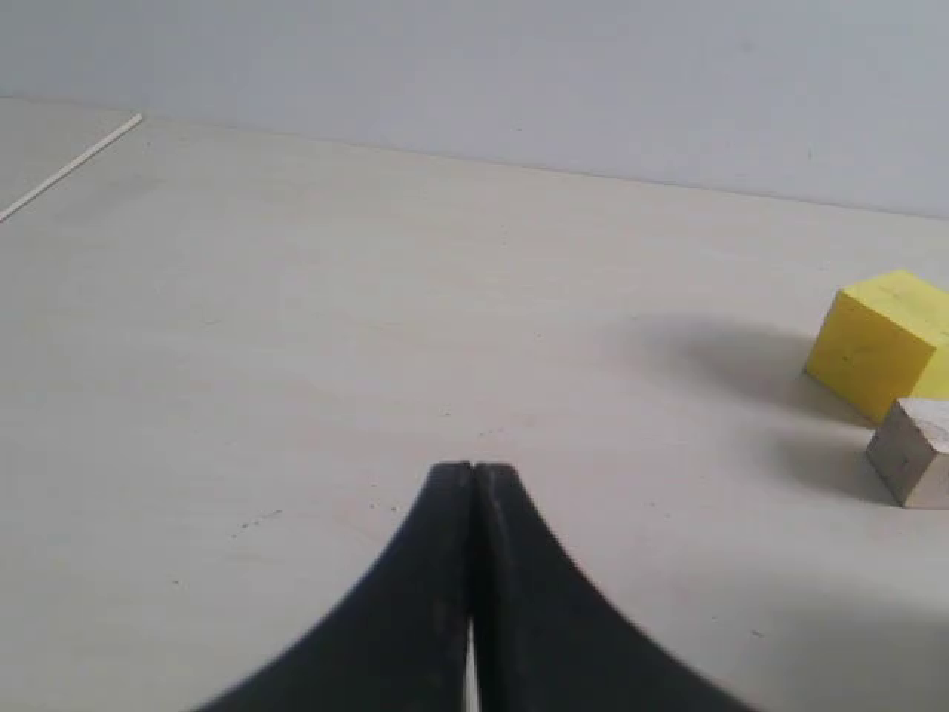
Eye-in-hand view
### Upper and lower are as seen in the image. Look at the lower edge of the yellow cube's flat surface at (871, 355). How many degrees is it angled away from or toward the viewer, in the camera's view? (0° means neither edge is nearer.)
Away by 19 deg

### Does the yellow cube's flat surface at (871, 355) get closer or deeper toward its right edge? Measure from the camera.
Closer

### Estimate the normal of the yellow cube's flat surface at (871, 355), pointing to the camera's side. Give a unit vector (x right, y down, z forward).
x=-0.86, y=0.26, z=-0.44

